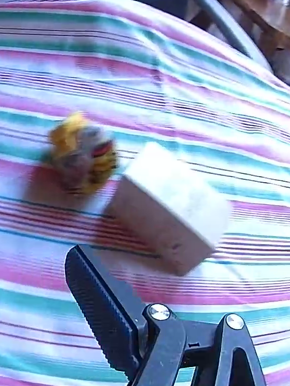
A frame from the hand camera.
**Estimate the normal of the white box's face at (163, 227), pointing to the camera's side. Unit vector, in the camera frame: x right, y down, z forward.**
[-0.46, 0.57, -0.68]

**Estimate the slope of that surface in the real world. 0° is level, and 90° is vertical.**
89 degrees

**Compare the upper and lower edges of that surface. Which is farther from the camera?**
The lower edge

